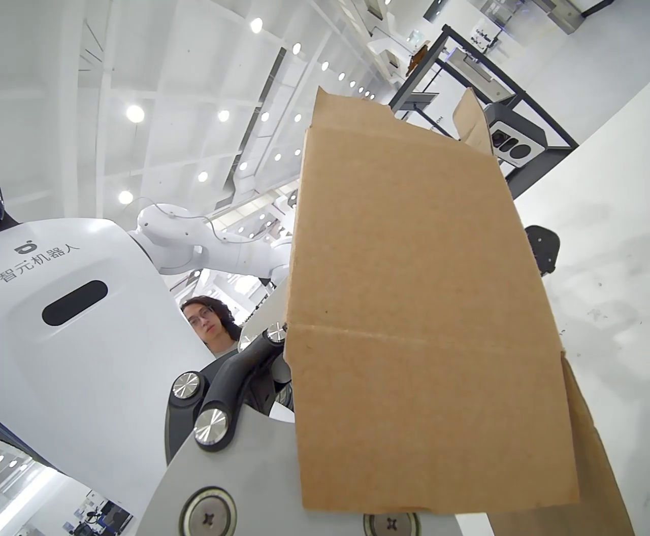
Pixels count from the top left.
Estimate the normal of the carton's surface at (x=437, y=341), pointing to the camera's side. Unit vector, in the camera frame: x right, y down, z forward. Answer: x=0.10, y=-0.36, z=-0.93
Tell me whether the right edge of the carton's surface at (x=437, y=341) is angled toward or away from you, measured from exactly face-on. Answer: Away from me.
